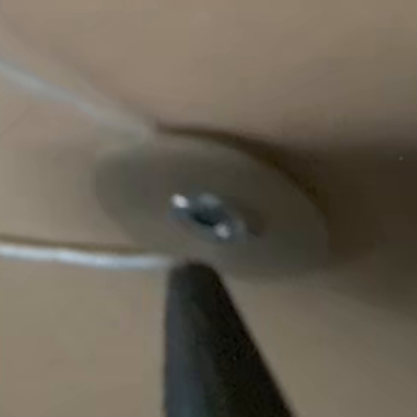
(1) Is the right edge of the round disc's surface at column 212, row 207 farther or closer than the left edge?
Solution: closer
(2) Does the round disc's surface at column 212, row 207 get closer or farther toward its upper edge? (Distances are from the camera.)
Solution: closer
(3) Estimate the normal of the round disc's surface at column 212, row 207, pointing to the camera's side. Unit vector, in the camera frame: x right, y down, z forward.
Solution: [-0.27, 0.86, -0.43]
